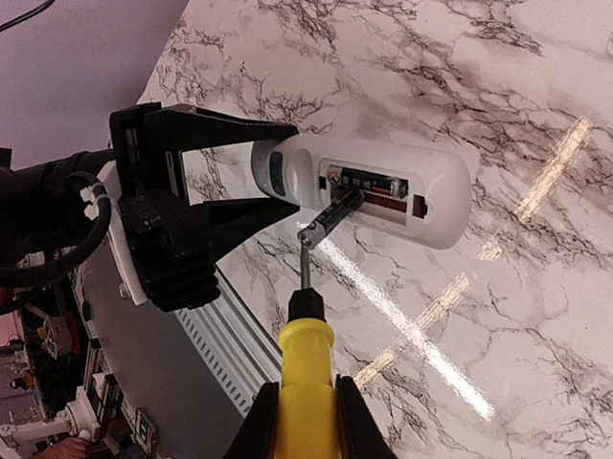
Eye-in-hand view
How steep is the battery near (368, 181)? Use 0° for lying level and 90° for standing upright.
7°
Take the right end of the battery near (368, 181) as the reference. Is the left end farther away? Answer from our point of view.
Yes
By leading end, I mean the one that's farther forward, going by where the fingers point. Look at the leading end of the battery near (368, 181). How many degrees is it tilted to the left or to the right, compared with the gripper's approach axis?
45° to the left
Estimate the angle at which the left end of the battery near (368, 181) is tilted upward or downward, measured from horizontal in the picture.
12° upward
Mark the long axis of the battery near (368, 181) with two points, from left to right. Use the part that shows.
(328, 172) and (408, 190)
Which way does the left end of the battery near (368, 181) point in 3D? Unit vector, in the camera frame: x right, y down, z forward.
(-0.72, -0.26, 0.64)
